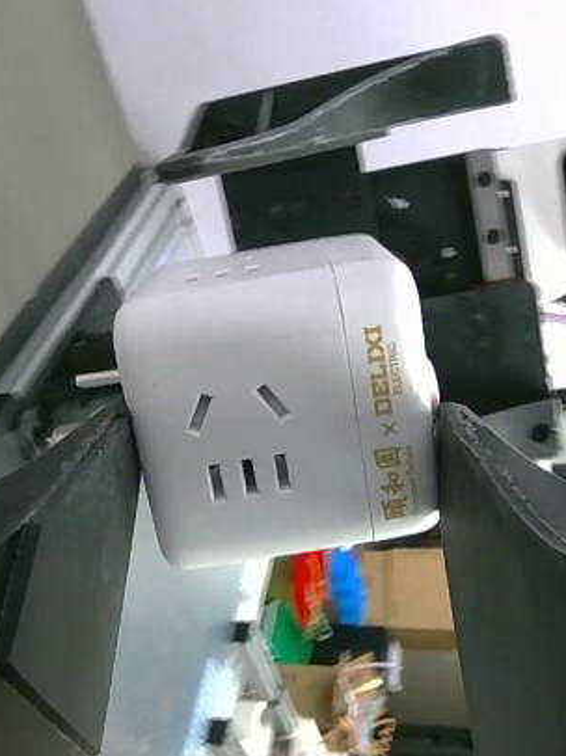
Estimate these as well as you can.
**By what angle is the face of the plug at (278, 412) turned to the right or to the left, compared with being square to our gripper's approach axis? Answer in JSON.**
{"direction": "none", "degrees": 0}

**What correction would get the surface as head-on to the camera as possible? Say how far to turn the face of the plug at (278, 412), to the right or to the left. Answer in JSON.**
{"turn": "right", "degrees": 1}

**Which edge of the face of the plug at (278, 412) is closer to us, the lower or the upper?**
the upper edge

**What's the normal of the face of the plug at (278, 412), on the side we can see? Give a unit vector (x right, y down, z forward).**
x=-0.01, y=0.24, z=-0.97

